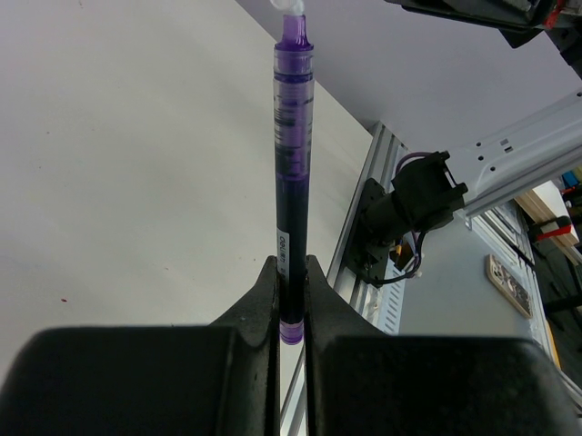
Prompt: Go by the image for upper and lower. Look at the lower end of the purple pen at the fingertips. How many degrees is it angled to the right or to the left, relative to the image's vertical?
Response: 0 degrees

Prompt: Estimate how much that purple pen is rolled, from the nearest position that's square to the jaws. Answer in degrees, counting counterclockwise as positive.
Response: -1

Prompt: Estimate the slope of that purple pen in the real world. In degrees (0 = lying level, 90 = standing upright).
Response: 49 degrees

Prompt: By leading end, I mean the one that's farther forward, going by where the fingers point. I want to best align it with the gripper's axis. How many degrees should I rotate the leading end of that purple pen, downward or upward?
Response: turn it 74 degrees downward

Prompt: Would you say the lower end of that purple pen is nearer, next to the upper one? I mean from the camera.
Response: no

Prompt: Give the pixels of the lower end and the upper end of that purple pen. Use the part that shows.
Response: [292, 343] and [293, 15]

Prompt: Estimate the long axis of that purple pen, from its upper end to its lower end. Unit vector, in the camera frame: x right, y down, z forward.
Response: x=0.00, y=0.82, z=0.57

